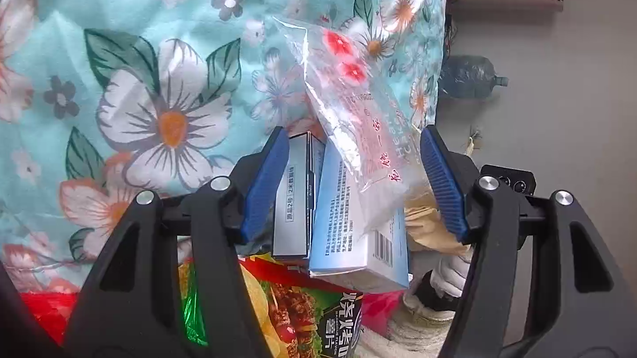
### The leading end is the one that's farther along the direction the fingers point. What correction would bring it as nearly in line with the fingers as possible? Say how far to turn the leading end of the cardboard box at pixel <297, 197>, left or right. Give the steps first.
Ends: upper <308, 131>; lower <289, 263>
Axis, lower to upper (right, down, forward): [0.11, -0.92, 0.38]
Fingers: [0.11, -0.63, 0.77]
Result: Turn it left by 3 degrees

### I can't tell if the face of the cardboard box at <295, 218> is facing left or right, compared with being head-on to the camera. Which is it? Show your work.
Normal (right, down, forward): [-0.50, -0.38, -0.77]
Result: Left

